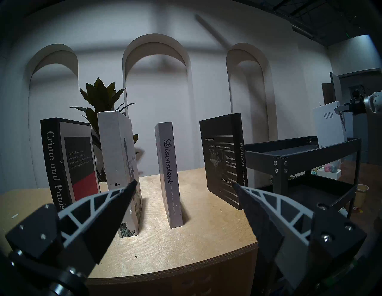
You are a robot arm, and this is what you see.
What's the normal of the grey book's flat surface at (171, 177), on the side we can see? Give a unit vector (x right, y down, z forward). [0.23, 0.09, -0.97]
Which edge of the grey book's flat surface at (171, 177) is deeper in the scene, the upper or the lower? The lower edge
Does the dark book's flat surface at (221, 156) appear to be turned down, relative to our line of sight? Yes
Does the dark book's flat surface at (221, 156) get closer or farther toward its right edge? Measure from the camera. Closer
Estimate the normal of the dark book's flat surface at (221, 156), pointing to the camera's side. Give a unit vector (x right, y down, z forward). [-0.91, 0.17, -0.37]
